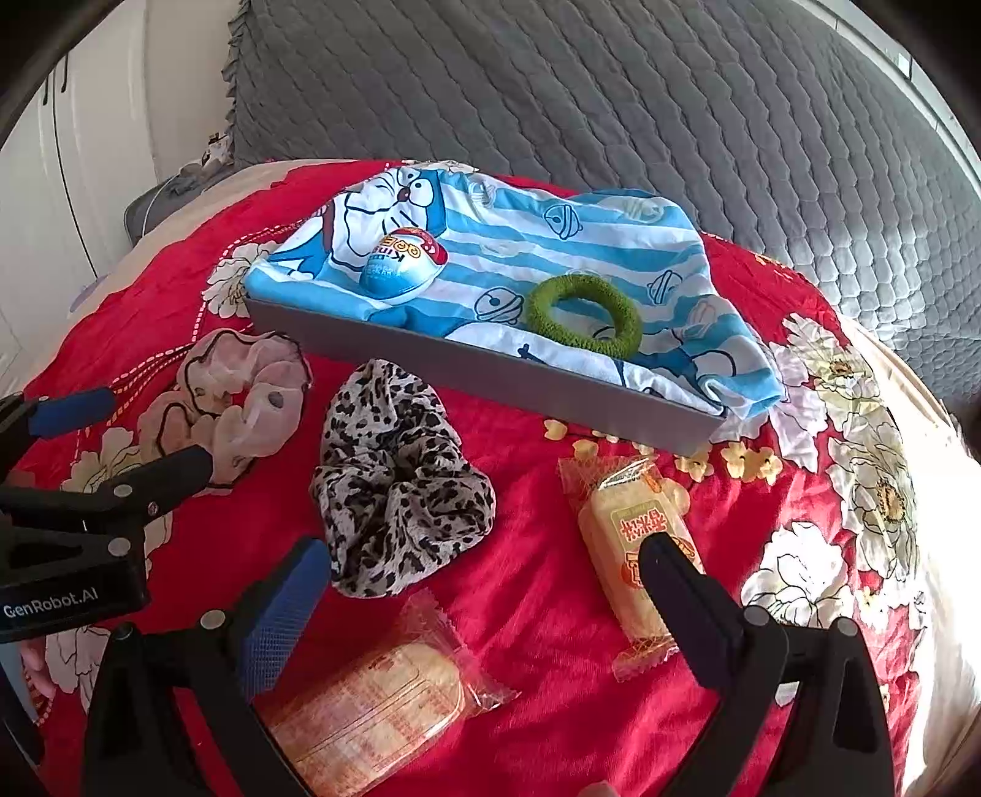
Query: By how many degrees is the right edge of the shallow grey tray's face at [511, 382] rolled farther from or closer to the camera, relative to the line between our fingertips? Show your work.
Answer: Normal (right, down, forward): x=-0.28, y=0.73, z=-0.62
Line between the fingertips: x=1.00, y=0.00, z=0.01
Result: 16 degrees closer to the camera
